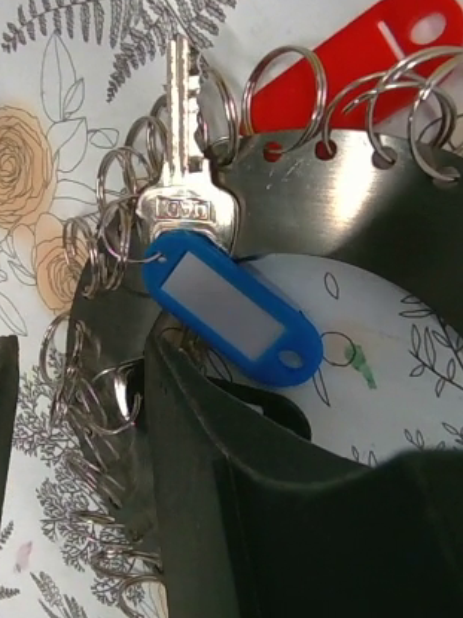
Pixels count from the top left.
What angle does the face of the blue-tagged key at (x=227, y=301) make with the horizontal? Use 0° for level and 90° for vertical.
12°
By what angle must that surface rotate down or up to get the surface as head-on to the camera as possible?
turn it 21° up
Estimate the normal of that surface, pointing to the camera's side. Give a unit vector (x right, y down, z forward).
x=-0.28, y=0.35, z=-0.89
